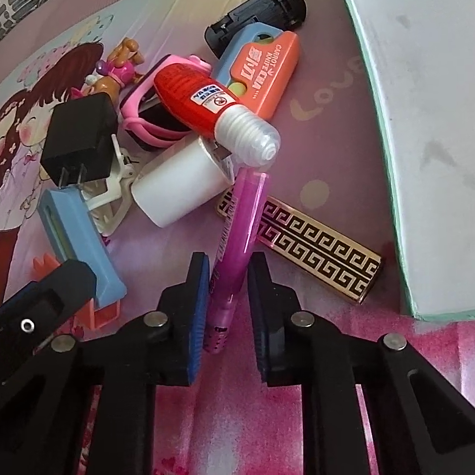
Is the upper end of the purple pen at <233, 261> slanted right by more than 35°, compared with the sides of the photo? No
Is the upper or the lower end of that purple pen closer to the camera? Upper
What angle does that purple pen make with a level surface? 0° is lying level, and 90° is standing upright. 18°
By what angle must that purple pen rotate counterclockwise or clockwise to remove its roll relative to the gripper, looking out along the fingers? Turn it counterclockwise by 13°
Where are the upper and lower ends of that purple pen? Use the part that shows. <255, 168> and <209, 352>
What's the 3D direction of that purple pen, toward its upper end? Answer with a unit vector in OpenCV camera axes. x=0.23, y=-0.96, z=-0.18
